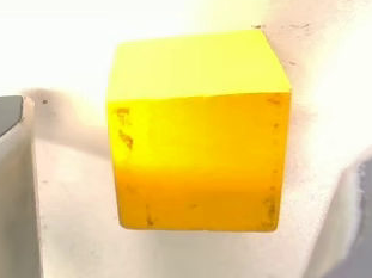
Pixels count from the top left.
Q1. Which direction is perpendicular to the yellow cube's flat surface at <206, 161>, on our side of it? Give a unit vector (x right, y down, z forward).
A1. [0.03, 0.50, -0.87]

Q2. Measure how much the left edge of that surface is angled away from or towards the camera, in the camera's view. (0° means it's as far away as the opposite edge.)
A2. Towards by 4 degrees

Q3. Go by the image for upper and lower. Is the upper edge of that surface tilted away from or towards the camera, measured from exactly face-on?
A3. Towards

